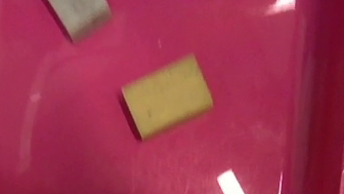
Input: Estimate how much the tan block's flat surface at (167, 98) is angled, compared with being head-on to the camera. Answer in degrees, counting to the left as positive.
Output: 2
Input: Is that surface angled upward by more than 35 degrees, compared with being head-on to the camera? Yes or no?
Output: No.
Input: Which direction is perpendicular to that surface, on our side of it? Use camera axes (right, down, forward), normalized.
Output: [-0.02, -0.39, -0.92]
